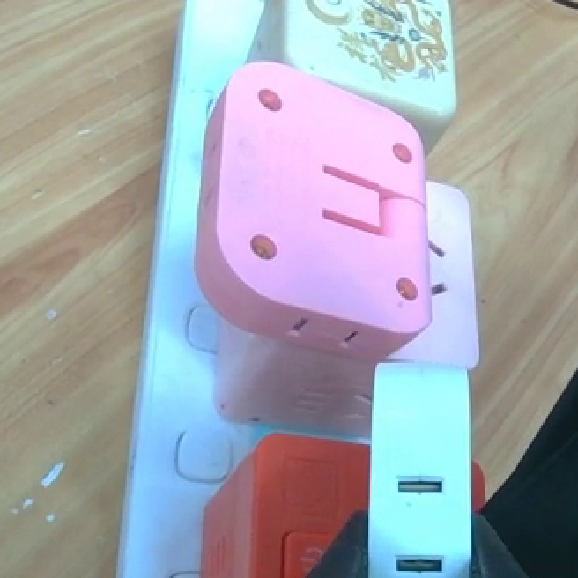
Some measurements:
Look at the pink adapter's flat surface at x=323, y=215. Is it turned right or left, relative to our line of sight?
right
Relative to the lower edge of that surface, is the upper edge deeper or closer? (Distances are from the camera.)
deeper
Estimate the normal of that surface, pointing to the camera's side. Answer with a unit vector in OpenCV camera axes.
x=0.35, y=-0.43, z=-0.83
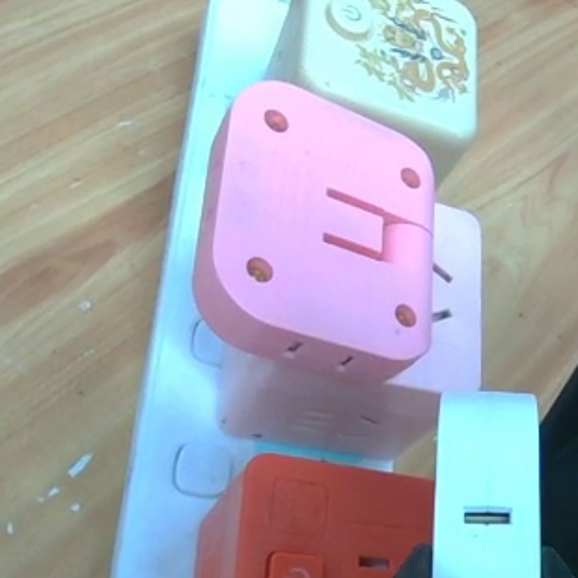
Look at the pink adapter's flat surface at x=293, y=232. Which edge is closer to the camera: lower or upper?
lower
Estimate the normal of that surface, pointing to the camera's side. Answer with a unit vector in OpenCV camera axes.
x=0.39, y=-0.42, z=-0.82
